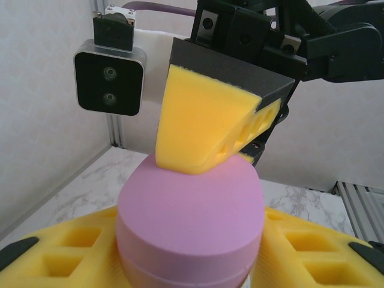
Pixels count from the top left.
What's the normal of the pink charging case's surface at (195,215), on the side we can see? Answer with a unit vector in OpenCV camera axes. [0.09, -0.90, -0.42]
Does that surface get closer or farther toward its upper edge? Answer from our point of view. farther
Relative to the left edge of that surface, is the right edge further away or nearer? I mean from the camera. further away
